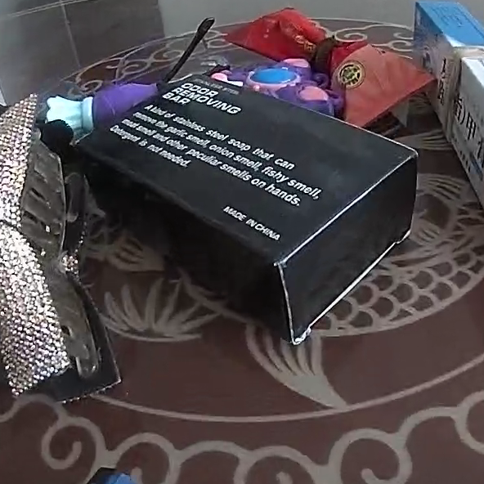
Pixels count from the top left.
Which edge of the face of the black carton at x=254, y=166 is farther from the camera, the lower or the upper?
upper

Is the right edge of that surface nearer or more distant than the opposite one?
nearer

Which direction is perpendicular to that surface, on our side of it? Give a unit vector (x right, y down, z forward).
[-0.17, -0.71, -0.68]

